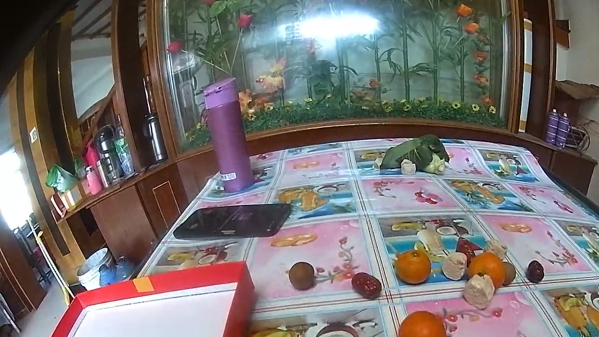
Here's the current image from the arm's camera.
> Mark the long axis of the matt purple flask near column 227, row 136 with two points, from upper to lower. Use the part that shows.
column 217, row 81 and column 241, row 191
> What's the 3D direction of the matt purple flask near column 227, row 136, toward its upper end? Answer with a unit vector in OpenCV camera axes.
(-0.16, -0.95, -0.27)
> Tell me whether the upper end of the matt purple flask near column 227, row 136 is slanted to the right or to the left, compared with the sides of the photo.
left
